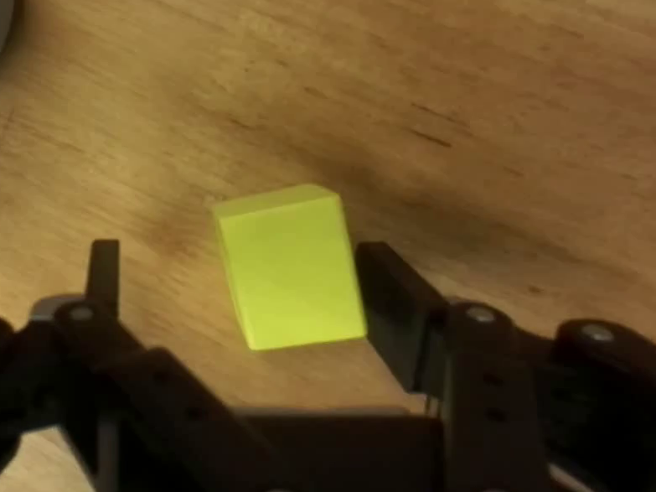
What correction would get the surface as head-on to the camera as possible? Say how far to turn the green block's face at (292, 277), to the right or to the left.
turn it 1 deg left
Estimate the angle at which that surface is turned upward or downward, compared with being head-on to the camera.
21 deg down
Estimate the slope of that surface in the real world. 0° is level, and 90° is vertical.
4 deg
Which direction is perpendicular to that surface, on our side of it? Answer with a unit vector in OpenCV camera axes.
[0.07, 0.31, -0.95]
